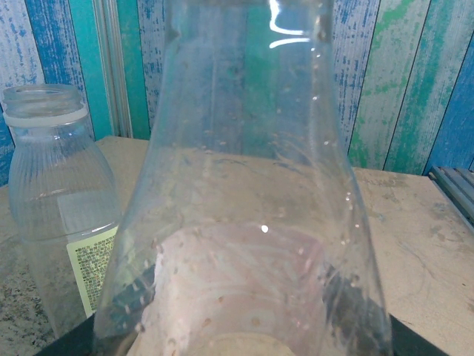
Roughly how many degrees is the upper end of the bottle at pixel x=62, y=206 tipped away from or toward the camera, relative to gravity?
7° away from the camera

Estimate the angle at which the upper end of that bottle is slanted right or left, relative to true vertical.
7° right

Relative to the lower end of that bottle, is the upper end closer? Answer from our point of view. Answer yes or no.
Yes

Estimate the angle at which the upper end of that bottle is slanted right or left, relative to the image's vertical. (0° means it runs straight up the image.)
6° left

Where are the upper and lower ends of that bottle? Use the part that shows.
x=50, y=84 and x=76, y=331

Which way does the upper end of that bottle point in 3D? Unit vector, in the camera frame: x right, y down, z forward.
(0.07, -0.96, -0.28)

